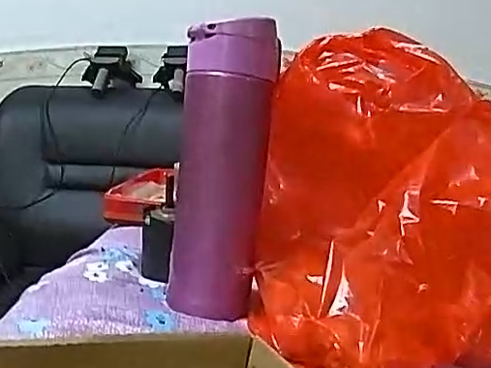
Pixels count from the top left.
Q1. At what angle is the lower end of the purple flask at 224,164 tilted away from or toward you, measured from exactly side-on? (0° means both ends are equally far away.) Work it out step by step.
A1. Ends: lower 205,317; upper 236,13
Axis, upper to lower (right, down, forward): [-0.14, 0.99, 0.03]
Result: 0 degrees

